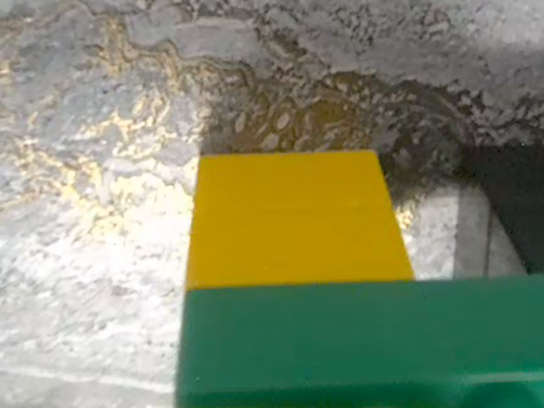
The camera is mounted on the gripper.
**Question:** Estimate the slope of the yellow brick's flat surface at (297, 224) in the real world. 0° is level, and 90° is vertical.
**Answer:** 90°.

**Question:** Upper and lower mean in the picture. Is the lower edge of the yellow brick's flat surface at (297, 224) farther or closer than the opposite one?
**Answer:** Closer.

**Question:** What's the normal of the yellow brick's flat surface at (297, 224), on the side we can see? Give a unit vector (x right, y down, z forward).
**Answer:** x=-0.05, y=-0.88, z=-0.48

